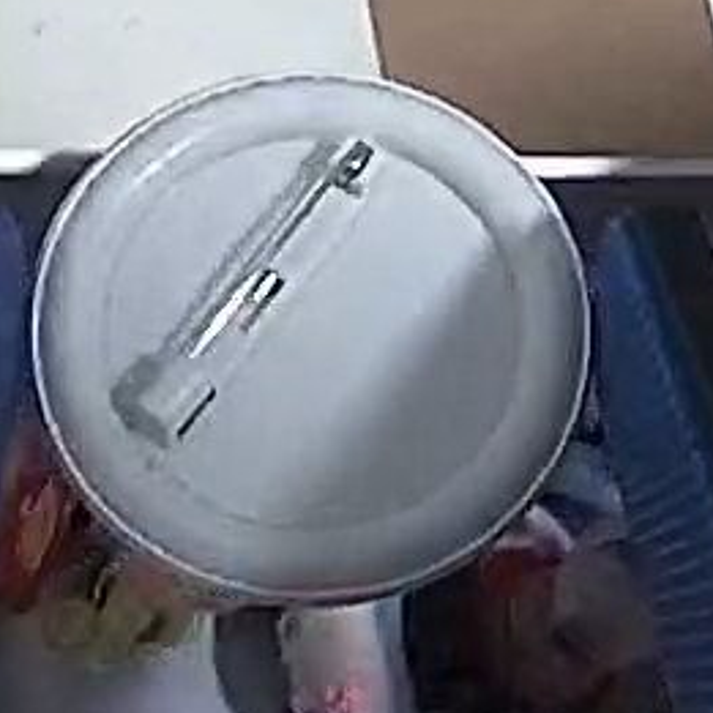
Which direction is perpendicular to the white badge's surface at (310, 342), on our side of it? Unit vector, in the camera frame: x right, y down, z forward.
[0.05, -0.25, -0.97]
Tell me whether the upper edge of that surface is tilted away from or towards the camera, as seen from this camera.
away from the camera
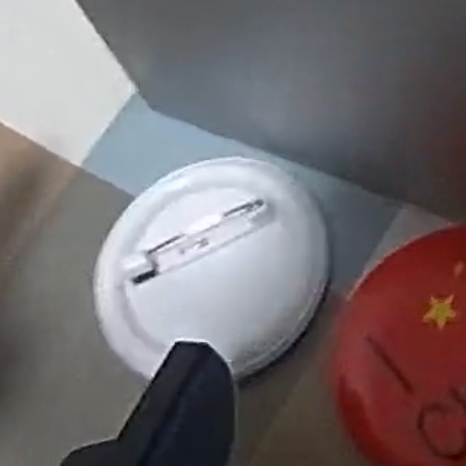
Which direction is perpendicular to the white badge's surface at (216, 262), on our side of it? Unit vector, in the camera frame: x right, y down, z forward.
[-0.35, -0.44, -0.83]
